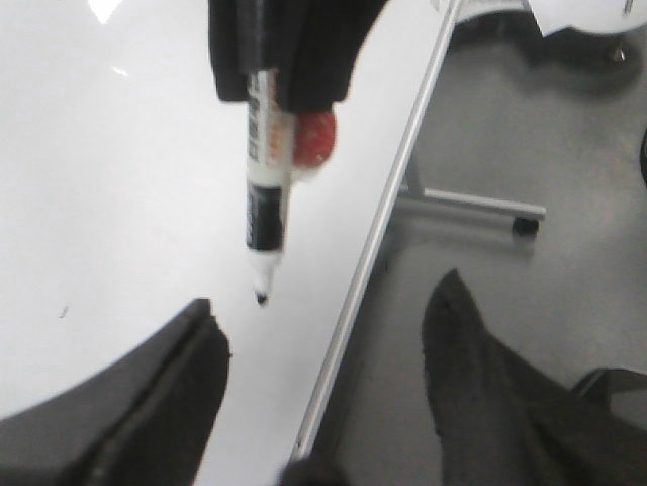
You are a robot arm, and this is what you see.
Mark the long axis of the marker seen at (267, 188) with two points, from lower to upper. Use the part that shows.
(264, 304) and (270, 69)

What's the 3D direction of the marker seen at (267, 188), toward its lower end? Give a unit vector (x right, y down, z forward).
(-0.09, 0.76, 0.64)

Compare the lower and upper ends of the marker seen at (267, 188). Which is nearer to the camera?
upper

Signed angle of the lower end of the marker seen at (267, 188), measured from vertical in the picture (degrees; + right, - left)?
-2

